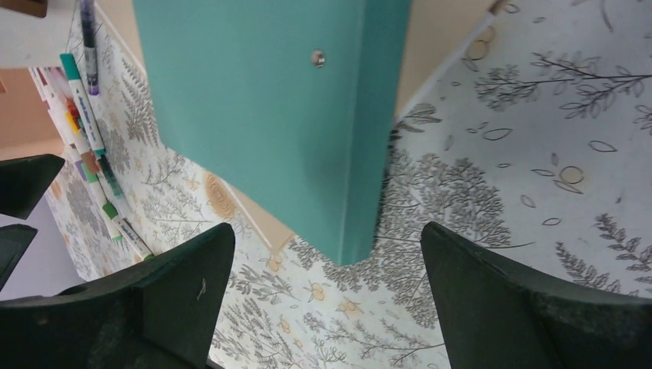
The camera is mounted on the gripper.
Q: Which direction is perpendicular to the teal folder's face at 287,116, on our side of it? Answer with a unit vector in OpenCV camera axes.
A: (-0.73, 0.30, -0.62)
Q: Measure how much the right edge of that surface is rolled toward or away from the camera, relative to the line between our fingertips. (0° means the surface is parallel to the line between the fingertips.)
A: 46 deg toward
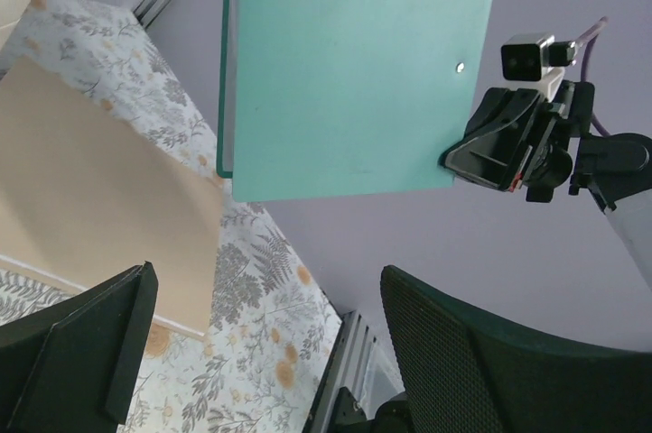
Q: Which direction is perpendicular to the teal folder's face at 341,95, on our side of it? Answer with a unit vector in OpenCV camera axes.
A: (0.58, 0.32, -0.75)
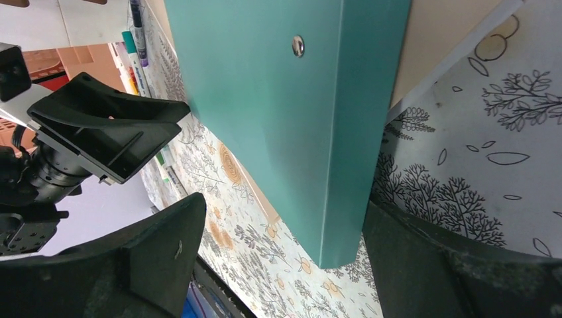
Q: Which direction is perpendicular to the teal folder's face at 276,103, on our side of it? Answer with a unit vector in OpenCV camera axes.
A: (-0.86, 0.31, -0.41)
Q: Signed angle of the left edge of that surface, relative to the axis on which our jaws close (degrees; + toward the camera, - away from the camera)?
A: -59
